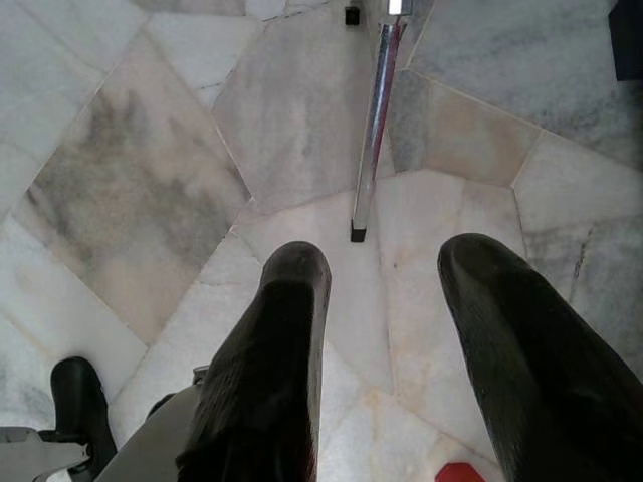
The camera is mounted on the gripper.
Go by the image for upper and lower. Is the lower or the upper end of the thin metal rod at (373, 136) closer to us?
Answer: the upper end
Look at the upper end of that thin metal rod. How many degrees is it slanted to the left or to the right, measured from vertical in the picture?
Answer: 9° to the right
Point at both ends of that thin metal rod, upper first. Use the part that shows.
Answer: (391, 16) and (356, 242)
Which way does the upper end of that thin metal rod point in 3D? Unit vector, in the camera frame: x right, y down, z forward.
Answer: (0.02, -0.59, -0.81)
